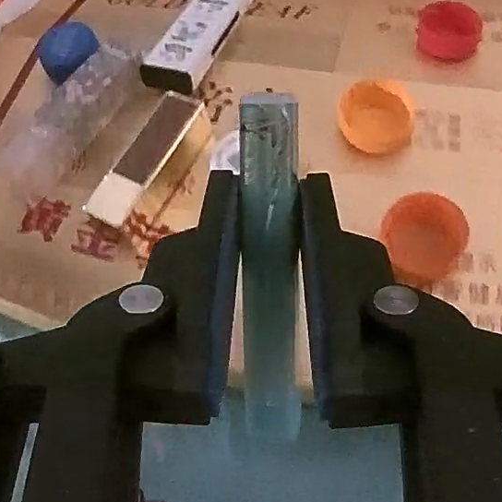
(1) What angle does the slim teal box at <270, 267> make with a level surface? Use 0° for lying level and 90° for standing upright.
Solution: 38°
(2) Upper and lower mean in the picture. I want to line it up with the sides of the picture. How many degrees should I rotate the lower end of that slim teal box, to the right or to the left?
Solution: Turn it to the left by 1°
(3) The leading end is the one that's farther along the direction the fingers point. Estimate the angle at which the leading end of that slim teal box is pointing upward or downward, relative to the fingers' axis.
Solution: Upward by 66°
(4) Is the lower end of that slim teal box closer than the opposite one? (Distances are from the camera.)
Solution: No
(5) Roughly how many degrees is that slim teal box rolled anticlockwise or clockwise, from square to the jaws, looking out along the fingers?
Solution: Anticlockwise by 1°
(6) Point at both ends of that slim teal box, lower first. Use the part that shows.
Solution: <274, 440> and <266, 92>
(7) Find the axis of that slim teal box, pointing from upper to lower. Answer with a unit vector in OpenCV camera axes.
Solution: x=0.02, y=0.98, z=0.21
